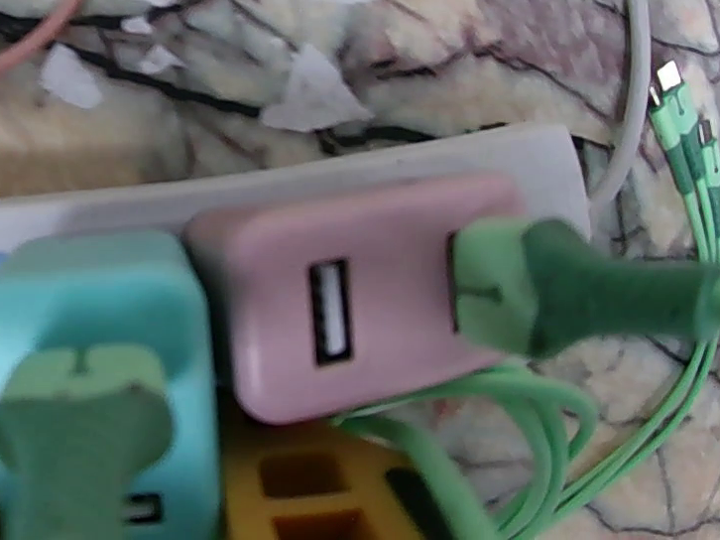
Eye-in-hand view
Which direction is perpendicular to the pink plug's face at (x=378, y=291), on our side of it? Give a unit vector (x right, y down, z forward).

x=0.35, y=0.10, z=-0.93

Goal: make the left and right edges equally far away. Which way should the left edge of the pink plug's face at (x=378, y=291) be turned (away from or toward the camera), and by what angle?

turn it 22° away from the camera

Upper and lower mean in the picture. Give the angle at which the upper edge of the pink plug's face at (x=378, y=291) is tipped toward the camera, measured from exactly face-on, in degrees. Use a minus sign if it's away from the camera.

8

